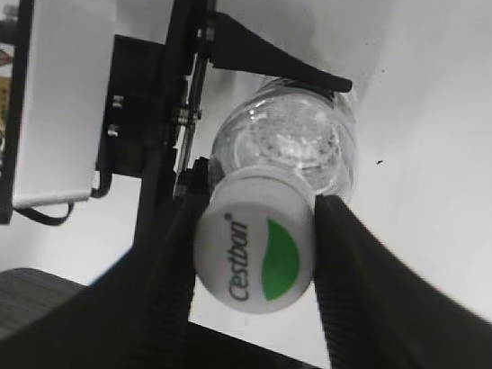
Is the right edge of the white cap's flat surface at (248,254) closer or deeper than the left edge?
Closer
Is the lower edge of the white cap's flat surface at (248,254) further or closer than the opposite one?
Further
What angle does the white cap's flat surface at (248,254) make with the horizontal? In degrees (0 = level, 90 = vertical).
4°
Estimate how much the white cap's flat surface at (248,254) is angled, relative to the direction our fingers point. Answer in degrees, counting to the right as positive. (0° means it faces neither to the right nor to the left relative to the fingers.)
-9
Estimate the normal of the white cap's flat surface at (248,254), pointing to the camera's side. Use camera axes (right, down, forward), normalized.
x=-0.16, y=0.36, z=-0.92
